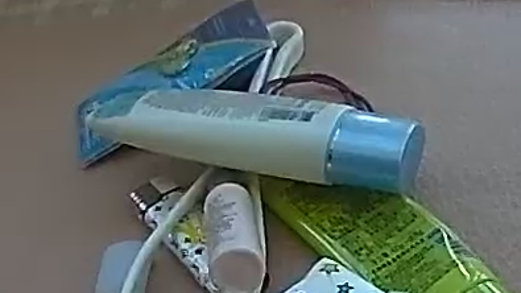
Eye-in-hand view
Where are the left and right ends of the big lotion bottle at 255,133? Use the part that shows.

90,110 and 420,162

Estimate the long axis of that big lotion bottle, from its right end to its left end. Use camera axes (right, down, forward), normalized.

[-0.91, -0.16, 0.39]

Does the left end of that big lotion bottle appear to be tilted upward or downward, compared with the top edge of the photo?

Up.

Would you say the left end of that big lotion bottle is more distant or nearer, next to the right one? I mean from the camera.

More distant.

